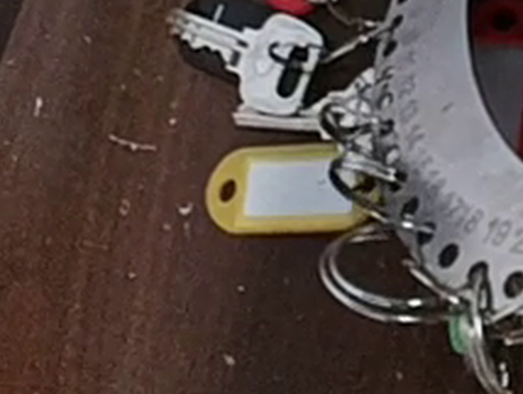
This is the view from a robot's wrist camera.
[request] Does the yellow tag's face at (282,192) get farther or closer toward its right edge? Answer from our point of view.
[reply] closer
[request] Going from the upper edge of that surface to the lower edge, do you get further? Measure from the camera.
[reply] no
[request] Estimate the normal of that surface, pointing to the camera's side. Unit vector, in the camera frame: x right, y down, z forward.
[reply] [-0.59, -0.14, -0.80]
